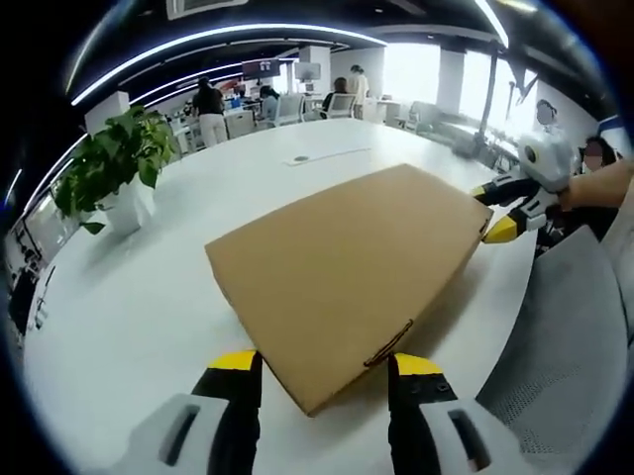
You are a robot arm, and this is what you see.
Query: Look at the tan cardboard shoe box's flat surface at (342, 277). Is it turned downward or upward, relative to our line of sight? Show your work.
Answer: Normal (right, down, forward): x=-0.04, y=-0.73, z=-0.68
Result: Up.
